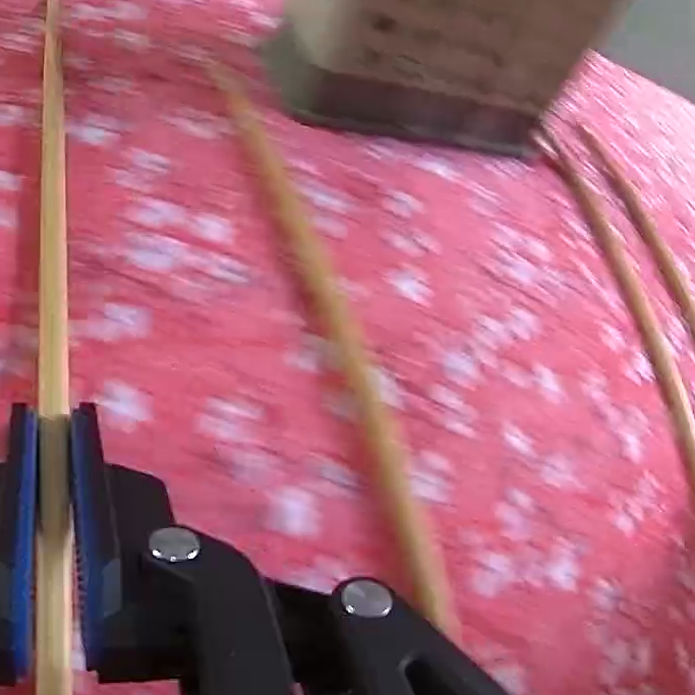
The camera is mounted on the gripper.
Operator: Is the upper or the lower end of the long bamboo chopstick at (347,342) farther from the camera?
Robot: The upper end.
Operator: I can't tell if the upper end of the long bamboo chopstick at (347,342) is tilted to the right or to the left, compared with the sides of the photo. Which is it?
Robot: To the left.
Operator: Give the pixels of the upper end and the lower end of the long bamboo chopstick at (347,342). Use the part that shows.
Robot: (213,60) and (439,636)
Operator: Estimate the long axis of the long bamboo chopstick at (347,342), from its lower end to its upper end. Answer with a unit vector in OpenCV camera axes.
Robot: [-0.36, -0.86, 0.37]
